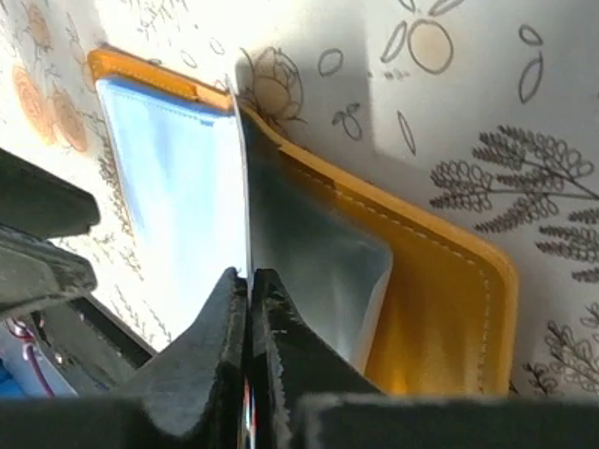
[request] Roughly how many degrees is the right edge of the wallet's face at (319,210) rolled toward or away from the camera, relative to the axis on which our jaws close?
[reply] 48 degrees toward
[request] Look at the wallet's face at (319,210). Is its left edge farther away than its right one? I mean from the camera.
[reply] Yes
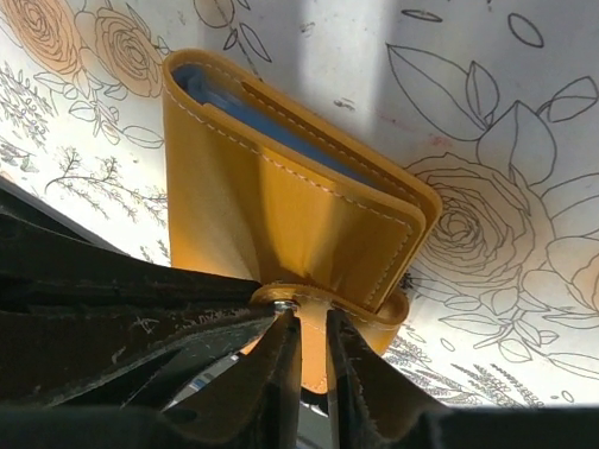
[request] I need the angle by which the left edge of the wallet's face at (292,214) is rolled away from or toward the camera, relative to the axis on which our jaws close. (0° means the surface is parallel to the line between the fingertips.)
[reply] 25 degrees away
